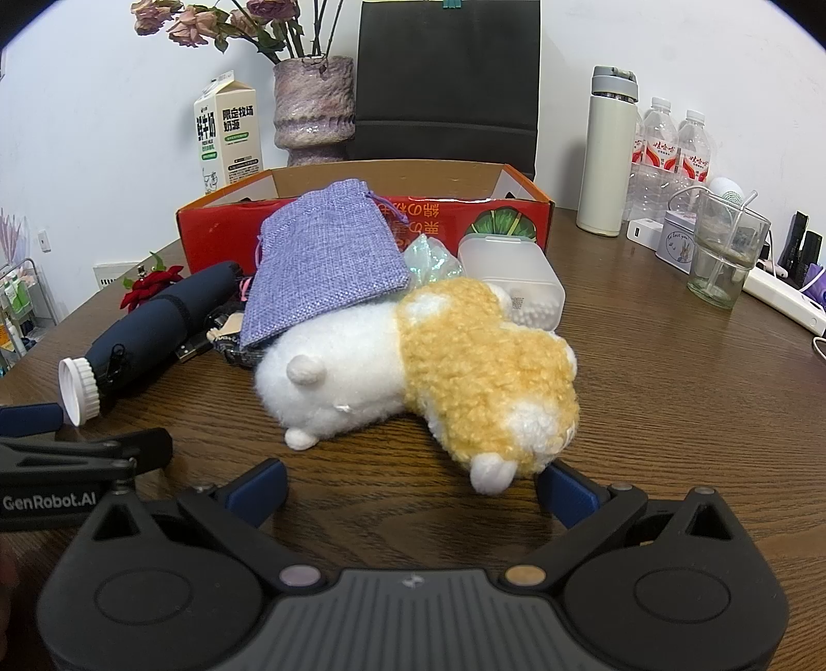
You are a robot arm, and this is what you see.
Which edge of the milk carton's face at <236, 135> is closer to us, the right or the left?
Left
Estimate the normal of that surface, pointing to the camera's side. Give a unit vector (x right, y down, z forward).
[0.82, 0.30, -0.49]
